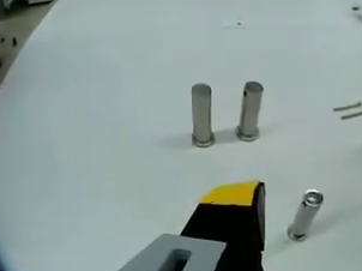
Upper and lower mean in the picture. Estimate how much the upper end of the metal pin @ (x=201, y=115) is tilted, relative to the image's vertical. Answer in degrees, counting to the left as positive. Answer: 1
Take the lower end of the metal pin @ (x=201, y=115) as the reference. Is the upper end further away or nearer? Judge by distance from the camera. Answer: Nearer
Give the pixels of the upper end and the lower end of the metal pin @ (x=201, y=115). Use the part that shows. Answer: (x=201, y=84) and (x=203, y=146)
